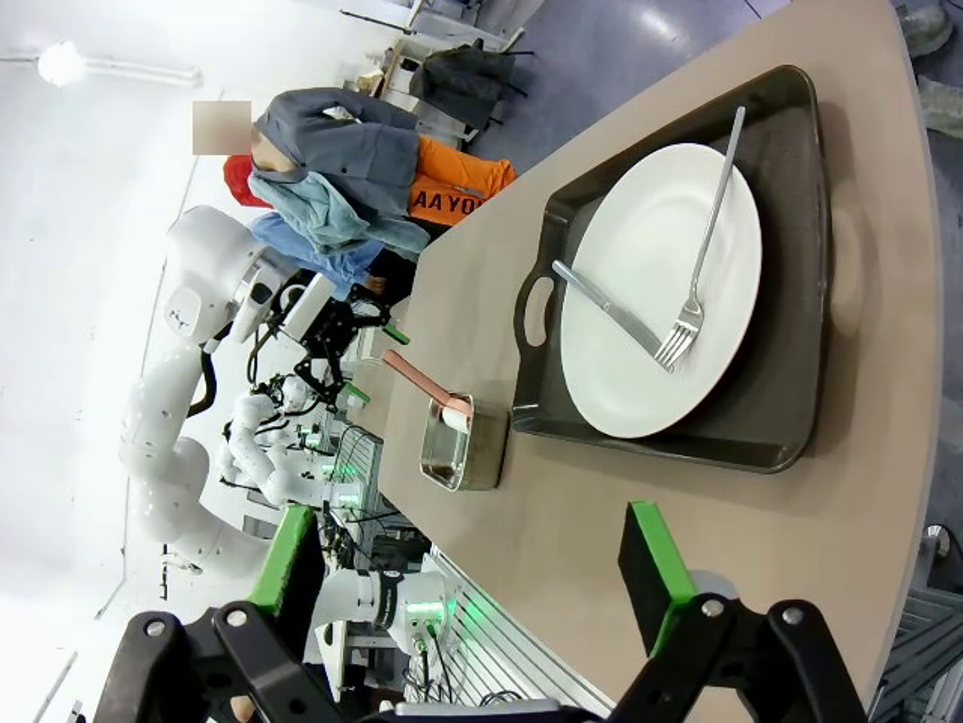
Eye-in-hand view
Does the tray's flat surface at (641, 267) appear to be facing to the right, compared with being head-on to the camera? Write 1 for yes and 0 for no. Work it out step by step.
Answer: Normal (right, down, forward): (-0.88, -0.20, -0.44)
Result: 0
